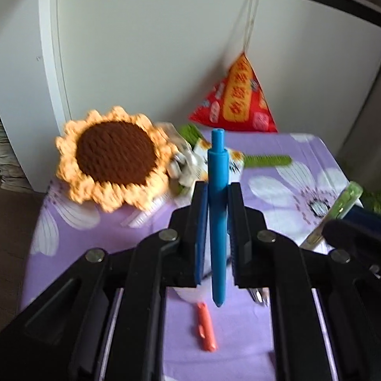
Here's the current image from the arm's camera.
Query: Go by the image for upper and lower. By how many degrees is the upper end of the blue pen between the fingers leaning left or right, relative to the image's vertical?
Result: 0 degrees.
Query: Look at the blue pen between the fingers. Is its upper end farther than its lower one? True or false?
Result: False.
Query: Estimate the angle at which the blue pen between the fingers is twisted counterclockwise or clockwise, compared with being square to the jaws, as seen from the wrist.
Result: 0 degrees.
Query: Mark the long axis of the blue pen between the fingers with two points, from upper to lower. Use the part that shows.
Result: [218, 129] and [218, 306]
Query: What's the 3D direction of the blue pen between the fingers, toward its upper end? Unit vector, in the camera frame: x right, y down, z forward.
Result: [-0.05, -0.87, -0.49]
